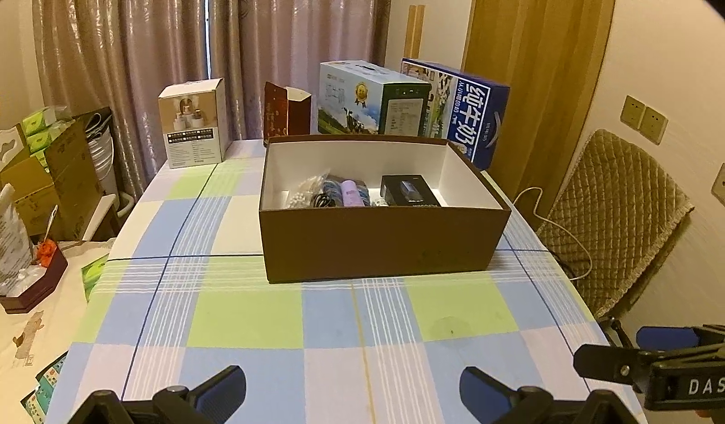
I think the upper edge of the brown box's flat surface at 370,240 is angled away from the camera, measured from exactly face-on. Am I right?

No.

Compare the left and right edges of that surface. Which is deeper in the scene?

Right.

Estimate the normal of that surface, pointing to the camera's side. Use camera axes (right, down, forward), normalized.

x=0.17, y=0.56, z=-0.81

